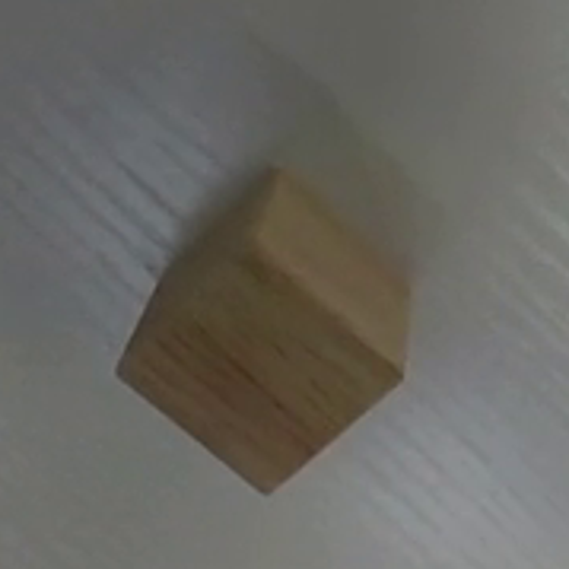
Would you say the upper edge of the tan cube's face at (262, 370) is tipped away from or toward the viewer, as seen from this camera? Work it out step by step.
Normal (right, down, forward): [-0.11, 0.39, -0.91]
Result: Toward
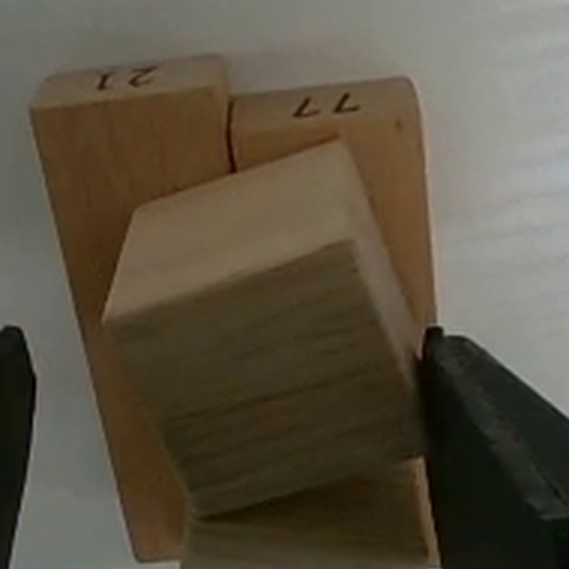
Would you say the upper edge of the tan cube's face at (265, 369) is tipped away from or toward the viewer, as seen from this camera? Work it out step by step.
Normal (right, down, forward): [0.02, 0.45, -0.89]
Result: Toward
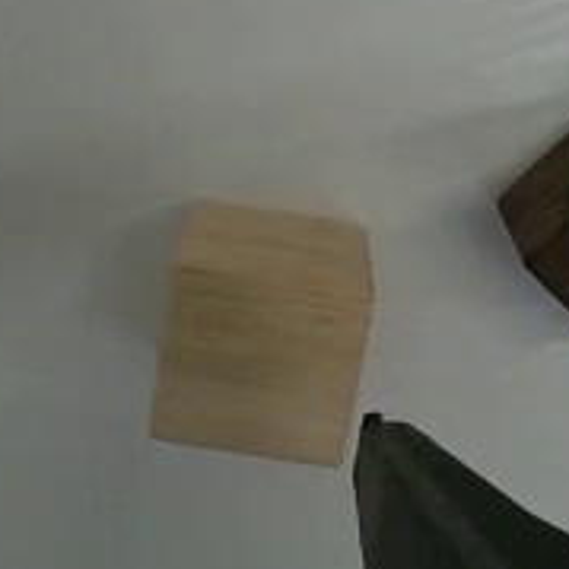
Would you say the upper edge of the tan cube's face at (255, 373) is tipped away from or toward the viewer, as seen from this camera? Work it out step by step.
Normal (right, down, forward): [-0.02, 0.34, -0.94]
Result: Toward
